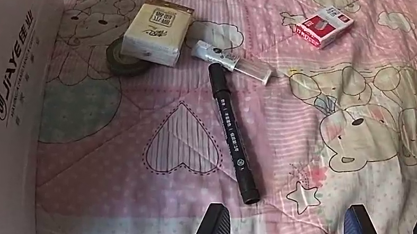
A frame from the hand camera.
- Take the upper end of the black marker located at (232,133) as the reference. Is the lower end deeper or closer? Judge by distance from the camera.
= Closer
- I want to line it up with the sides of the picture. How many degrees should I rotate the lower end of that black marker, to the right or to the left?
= Turn it 16 degrees left
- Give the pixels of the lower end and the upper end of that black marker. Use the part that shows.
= (252,203) and (213,63)
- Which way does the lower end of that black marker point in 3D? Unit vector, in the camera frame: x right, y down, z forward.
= x=0.20, y=0.83, z=-0.51
